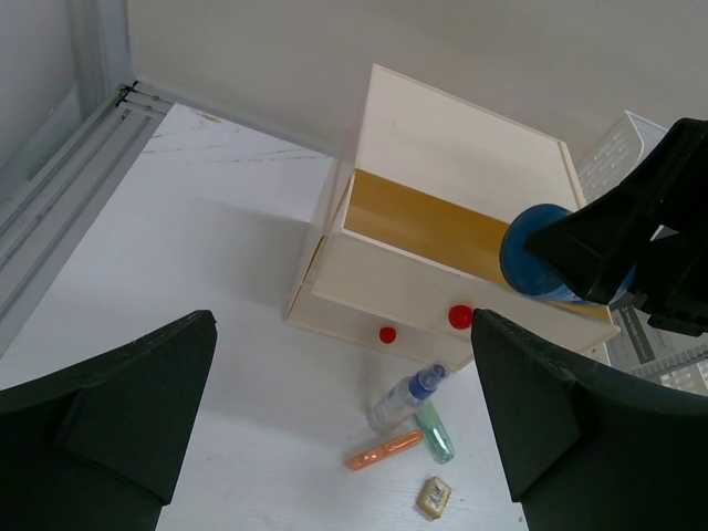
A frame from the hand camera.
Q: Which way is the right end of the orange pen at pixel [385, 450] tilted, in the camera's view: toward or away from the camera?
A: Away from the camera.
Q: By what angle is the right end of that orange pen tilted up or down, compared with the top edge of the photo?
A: Up by 23 degrees.
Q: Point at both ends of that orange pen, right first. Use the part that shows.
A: [423, 434] and [347, 466]
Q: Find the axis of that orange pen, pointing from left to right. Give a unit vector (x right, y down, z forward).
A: (0.91, -0.21, 0.37)
